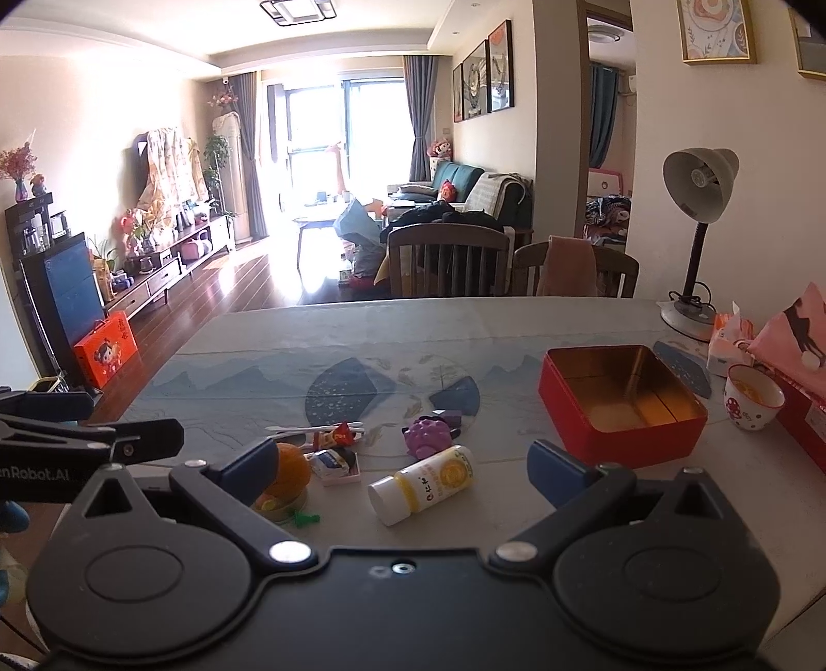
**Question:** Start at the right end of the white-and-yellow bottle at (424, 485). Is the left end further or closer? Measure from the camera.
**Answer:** Closer.

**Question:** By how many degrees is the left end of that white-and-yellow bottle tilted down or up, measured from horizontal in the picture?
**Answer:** 27 deg down.

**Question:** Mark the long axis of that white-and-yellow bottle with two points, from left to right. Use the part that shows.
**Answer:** (373, 510) and (474, 458)

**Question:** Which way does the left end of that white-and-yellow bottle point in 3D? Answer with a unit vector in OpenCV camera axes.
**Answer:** (-0.85, 0.30, -0.44)

